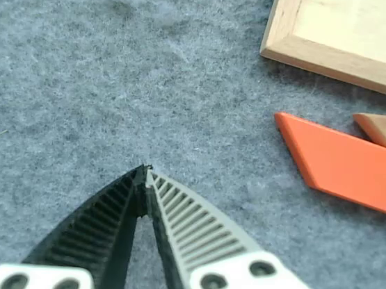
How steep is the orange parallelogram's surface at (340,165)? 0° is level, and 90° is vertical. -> 2 degrees
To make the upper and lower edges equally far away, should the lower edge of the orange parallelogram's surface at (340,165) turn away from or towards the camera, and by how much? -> turn it 3 degrees towards the camera
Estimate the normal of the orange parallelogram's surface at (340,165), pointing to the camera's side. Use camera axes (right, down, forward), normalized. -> x=0.07, y=0.00, z=-1.00
